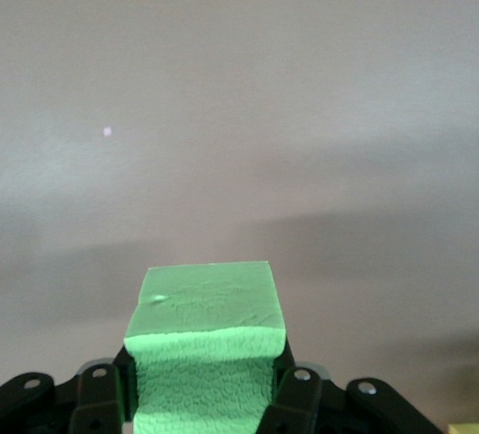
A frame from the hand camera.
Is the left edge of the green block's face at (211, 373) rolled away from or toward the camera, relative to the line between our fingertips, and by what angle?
1° toward the camera
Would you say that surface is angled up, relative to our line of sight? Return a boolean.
false
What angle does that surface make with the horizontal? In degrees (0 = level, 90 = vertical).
2°
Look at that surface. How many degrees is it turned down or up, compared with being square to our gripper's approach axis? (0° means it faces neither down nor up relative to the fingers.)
7° down
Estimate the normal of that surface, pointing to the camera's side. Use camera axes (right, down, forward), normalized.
x=0.05, y=0.19, z=-0.98
